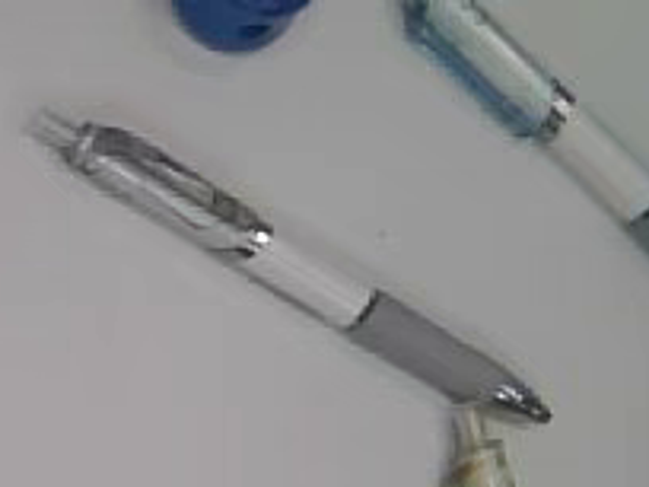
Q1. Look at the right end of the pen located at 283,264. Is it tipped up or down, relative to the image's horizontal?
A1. down

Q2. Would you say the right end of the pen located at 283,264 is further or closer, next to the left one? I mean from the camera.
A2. further

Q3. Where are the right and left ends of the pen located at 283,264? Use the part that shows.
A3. 541,427 and 39,110

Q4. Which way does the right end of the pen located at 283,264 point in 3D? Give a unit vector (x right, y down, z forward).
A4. x=0.81, y=0.56, z=0.20

